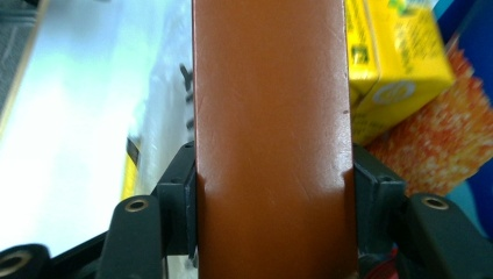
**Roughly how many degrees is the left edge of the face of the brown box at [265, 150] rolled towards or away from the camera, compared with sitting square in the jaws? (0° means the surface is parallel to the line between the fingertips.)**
1° away from the camera.

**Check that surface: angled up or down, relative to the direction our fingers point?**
Up.

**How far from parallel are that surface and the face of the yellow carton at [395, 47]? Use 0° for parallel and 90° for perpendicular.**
17°.

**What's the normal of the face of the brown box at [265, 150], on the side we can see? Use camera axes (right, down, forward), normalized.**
[-0.02, -0.02, -1.00]

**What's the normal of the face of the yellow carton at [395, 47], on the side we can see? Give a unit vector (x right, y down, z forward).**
[0.01, -0.31, -0.95]

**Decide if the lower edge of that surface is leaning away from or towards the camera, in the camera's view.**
Towards the camera.

